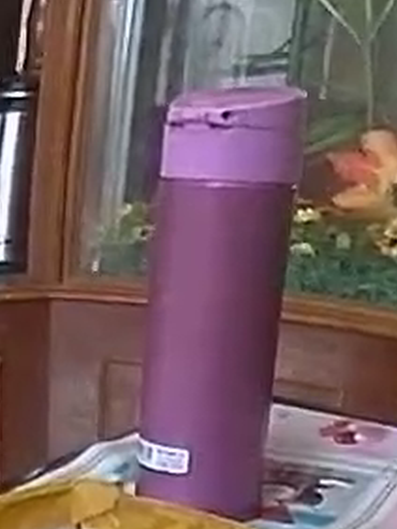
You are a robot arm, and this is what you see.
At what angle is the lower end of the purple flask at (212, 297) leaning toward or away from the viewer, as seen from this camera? away by 8 degrees
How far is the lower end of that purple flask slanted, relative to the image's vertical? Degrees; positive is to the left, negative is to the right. 6
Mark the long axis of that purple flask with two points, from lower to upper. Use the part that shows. (193, 516) and (236, 83)
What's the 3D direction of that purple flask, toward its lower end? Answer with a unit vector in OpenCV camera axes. (-0.07, 0.99, 0.10)
